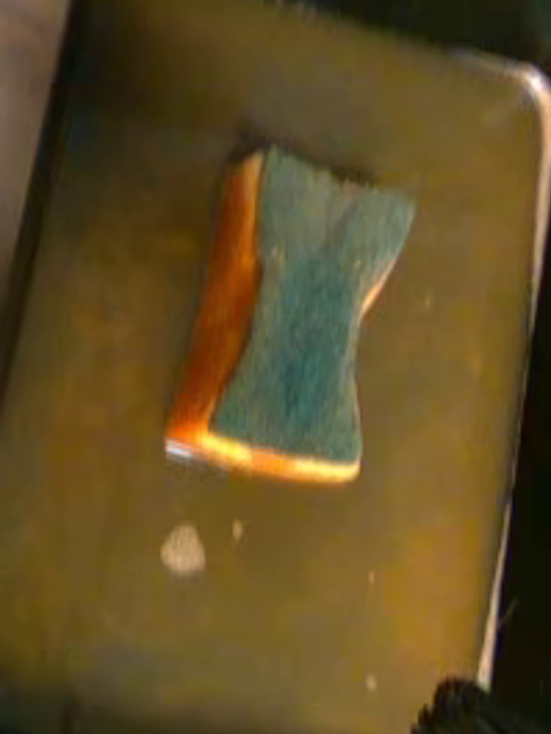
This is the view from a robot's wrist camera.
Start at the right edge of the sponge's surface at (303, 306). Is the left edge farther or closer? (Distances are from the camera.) closer
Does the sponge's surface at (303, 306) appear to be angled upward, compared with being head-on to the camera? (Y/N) Y
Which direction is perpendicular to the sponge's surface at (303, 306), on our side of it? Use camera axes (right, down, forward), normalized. (0.33, -0.16, -0.93)
